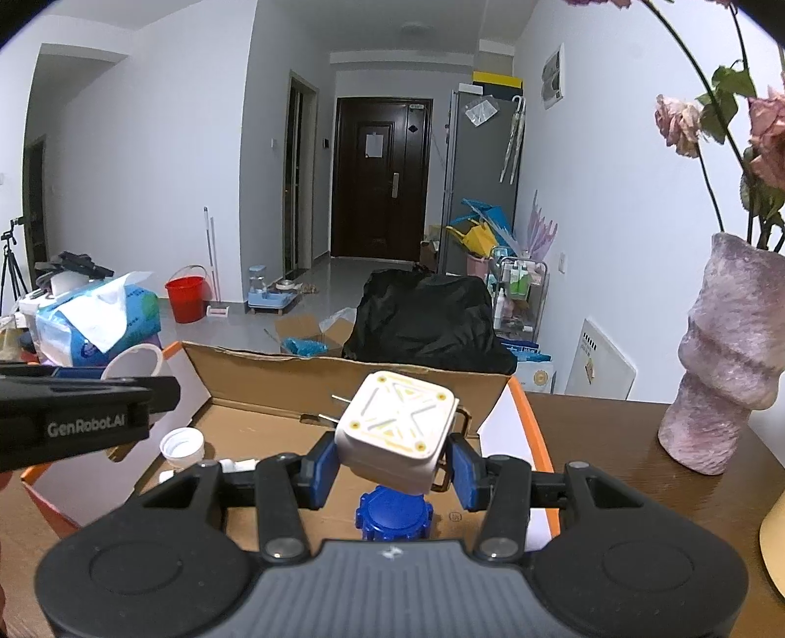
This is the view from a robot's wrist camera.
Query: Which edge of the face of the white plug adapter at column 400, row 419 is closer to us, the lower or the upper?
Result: The lower edge
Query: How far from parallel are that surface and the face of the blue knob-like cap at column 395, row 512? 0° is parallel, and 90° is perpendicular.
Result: 14°
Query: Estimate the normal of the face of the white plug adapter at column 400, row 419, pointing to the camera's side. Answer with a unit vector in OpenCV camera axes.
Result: (0.03, -0.79, -0.61)
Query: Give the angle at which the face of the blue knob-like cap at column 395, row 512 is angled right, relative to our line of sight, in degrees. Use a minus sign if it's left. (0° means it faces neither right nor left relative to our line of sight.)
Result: 4
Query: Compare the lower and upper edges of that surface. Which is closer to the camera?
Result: The lower edge
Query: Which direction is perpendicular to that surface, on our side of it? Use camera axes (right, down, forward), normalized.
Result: (0.05, -0.91, -0.40)
